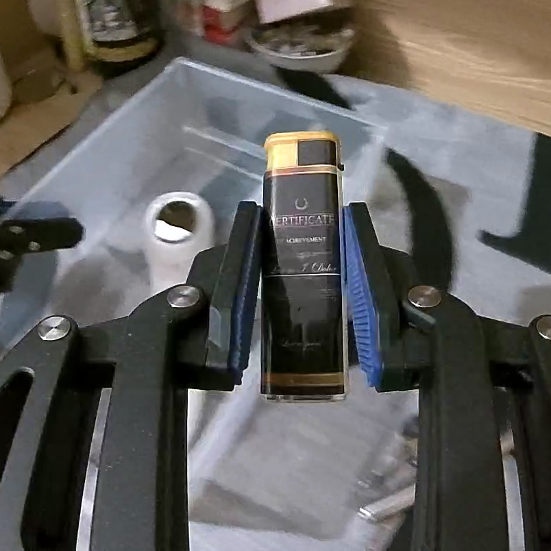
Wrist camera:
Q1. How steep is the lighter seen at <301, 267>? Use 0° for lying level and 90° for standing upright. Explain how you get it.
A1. Ends: upper <300, 131>; lower <302, 401>
Axis, lower to upper (right, down, forward): (0.01, -0.99, 0.14)
Up: (0.00, -0.48, -0.88)
Result: 20°

